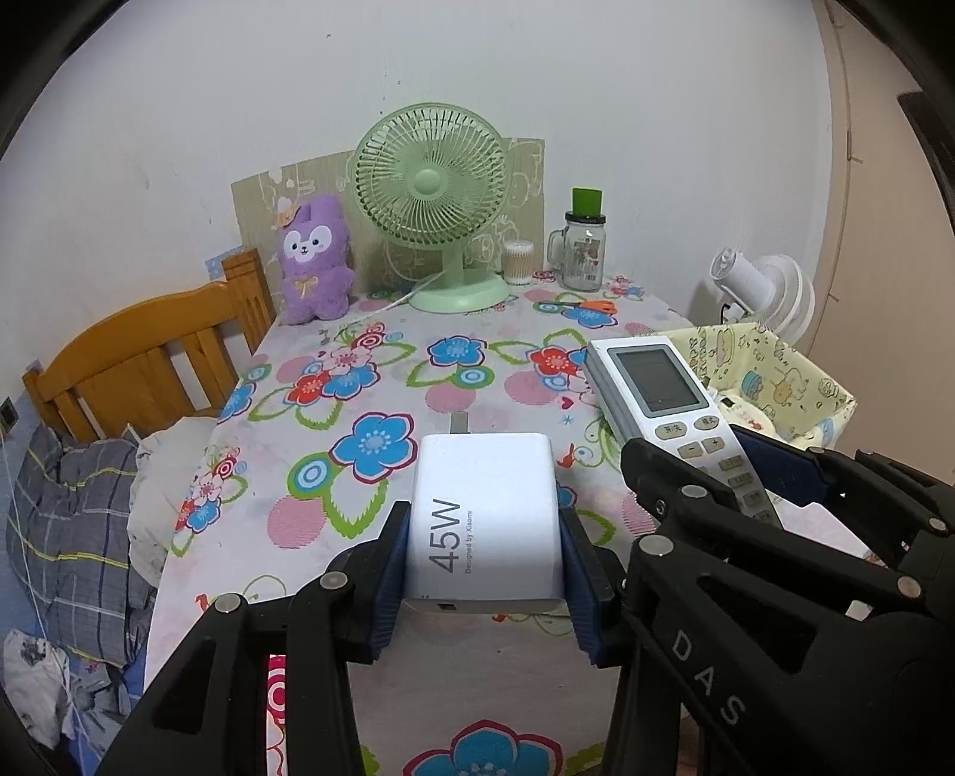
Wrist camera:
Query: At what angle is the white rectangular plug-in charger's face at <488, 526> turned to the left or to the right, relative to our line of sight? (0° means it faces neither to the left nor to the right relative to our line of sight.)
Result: 1 degree to the left
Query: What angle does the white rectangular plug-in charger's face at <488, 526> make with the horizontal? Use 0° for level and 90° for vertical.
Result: 12 degrees
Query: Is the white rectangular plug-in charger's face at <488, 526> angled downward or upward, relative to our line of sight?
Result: upward
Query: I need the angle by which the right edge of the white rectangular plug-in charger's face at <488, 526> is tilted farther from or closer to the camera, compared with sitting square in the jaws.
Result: 2 degrees closer to the camera
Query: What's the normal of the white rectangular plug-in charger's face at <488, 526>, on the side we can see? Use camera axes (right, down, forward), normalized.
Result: x=-0.03, y=-0.67, z=-0.74
